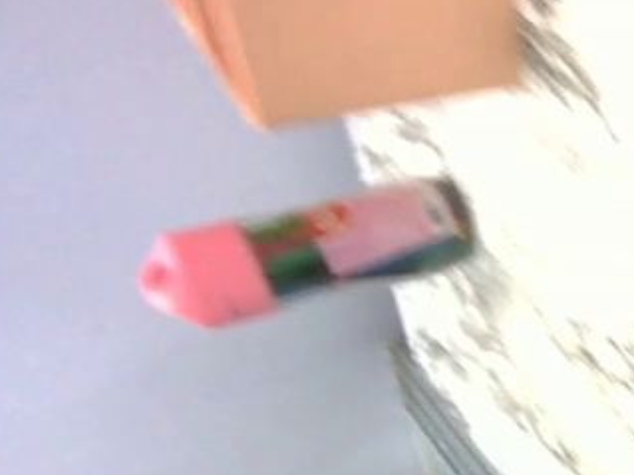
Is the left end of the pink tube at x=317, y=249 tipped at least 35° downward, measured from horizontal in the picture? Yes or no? No.
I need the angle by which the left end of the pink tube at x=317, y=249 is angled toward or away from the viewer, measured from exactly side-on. 7° toward.
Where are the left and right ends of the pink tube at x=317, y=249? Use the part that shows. x=141, y=291 and x=470, y=212
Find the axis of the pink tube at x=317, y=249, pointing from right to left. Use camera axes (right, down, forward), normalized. (-0.94, 0.30, -0.13)
